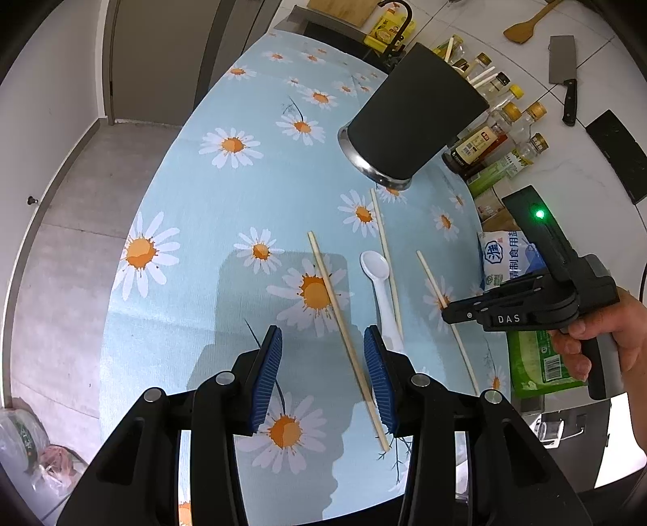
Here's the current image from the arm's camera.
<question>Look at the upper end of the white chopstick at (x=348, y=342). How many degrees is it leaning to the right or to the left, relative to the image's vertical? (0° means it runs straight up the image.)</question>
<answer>19° to the left.</answer>
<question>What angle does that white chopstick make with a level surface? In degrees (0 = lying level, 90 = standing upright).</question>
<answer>0°.</answer>
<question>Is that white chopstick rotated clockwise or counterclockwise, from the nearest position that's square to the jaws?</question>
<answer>Counterclockwise.</answer>
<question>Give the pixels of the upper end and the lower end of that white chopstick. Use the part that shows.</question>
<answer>(x=309, y=231) and (x=387, y=451)</answer>
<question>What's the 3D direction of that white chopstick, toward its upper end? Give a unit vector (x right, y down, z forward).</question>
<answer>[-0.32, -0.91, 0.27]</answer>
